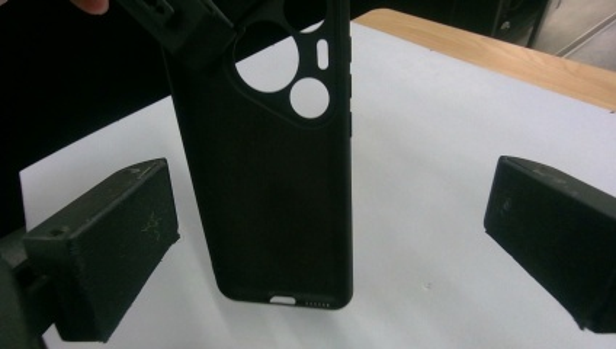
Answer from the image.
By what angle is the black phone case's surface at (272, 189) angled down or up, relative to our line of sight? 27 degrees down
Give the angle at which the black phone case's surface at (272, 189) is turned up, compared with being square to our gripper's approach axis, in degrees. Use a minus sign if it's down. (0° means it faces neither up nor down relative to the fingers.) -6
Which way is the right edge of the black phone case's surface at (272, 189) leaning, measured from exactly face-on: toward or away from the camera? Toward the camera
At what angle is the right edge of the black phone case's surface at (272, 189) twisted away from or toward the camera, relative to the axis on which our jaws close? 9 degrees toward the camera
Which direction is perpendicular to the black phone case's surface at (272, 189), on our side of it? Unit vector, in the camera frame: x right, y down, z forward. [-0.16, 0.39, -0.91]
